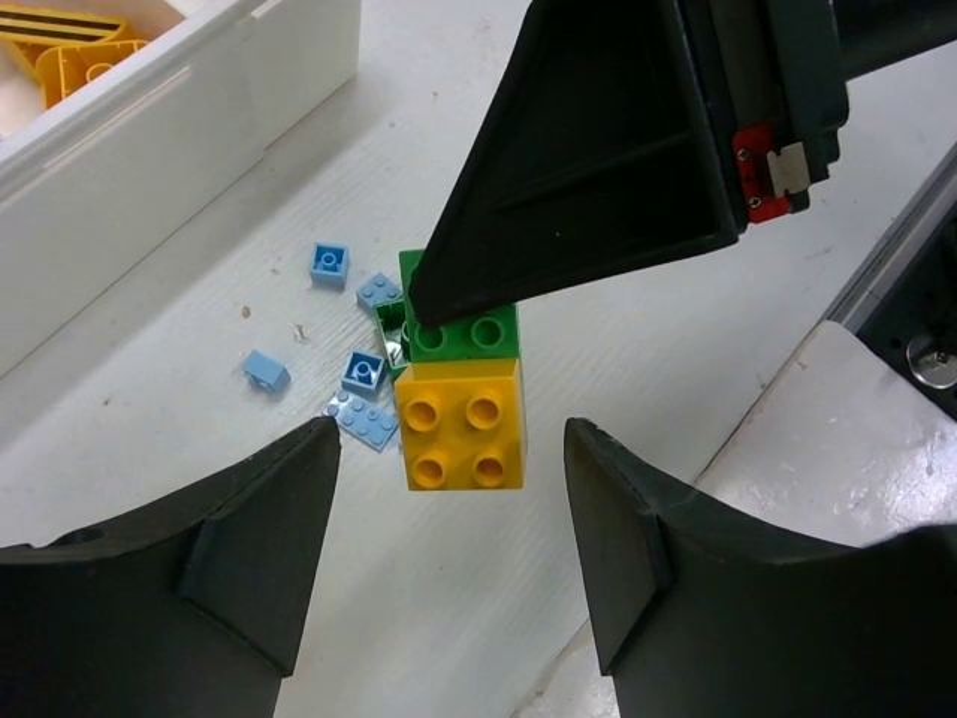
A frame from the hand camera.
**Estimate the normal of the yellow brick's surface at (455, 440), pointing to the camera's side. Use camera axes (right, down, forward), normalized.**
[-0.11, 0.16, -0.98]

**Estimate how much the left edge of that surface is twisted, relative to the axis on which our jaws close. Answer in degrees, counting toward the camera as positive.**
-6

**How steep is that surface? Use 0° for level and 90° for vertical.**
31°.

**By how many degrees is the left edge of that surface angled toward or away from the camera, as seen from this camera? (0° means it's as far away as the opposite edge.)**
9° away.

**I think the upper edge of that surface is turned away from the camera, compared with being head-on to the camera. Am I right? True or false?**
False.

